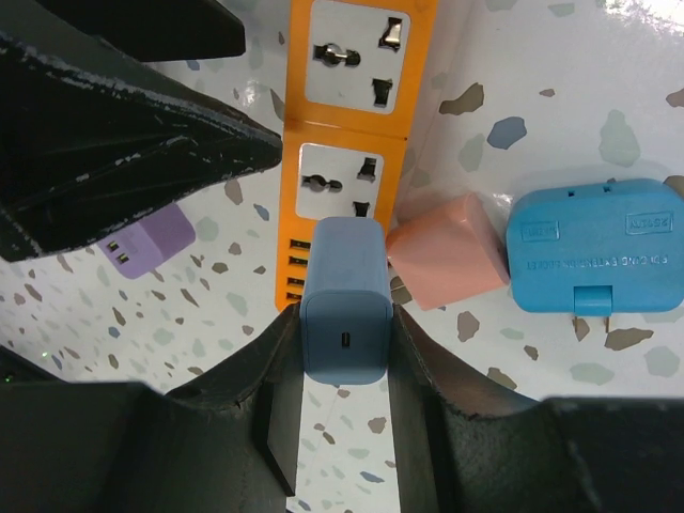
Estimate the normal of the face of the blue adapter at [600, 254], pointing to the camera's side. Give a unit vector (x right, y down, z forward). x=-0.38, y=0.47, z=-0.80
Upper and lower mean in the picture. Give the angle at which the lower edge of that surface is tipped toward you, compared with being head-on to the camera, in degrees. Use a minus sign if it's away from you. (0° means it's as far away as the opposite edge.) -28
